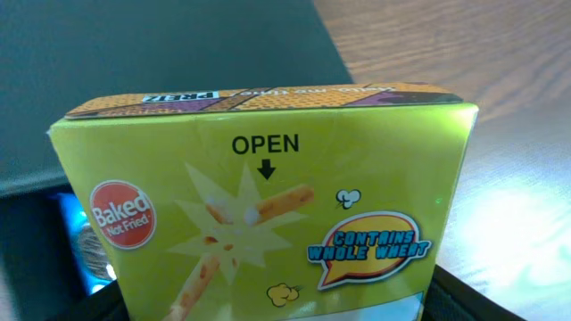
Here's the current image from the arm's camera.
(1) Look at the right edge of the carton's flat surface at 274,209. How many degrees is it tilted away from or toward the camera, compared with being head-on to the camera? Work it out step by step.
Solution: Normal (right, down, forward): (0.06, 0.37, -0.93)
Result: Away by 2 deg
